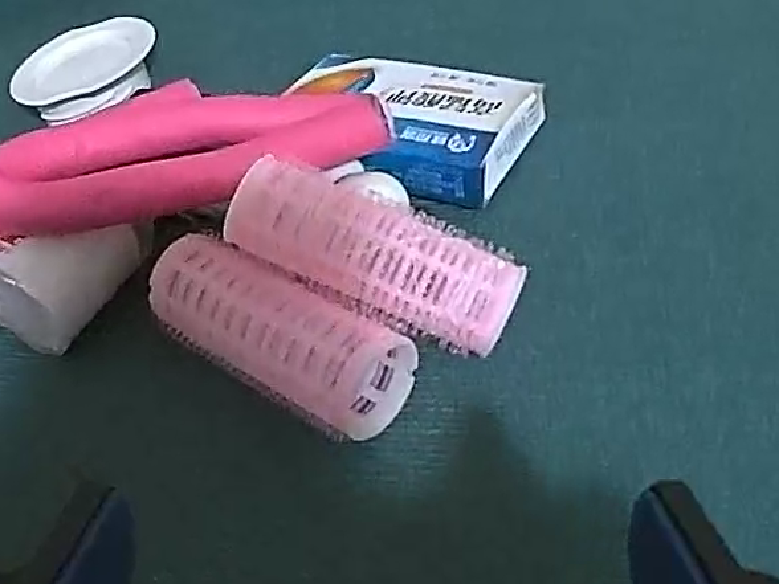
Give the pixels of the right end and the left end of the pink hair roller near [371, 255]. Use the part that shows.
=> [509, 317] and [234, 194]
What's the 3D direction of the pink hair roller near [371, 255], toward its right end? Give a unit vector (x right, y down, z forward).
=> (0.91, 0.41, -0.11)
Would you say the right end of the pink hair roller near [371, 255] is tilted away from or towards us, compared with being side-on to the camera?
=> towards us
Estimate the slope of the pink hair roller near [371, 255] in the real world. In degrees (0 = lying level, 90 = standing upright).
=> 19°
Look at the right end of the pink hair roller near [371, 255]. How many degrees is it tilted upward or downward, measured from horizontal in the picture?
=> downward by 24°
